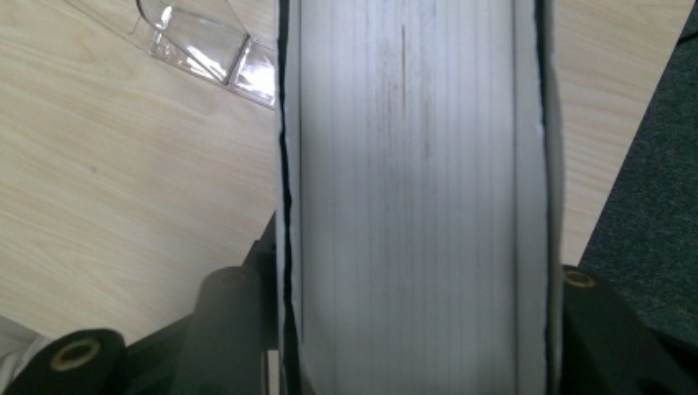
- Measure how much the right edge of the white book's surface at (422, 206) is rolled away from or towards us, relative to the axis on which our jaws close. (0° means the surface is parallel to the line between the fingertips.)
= 7 degrees towards.
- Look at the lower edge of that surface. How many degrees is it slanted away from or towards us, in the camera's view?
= 3 degrees away.
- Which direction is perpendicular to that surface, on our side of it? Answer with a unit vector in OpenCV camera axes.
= [-0.11, 0.03, -0.99]
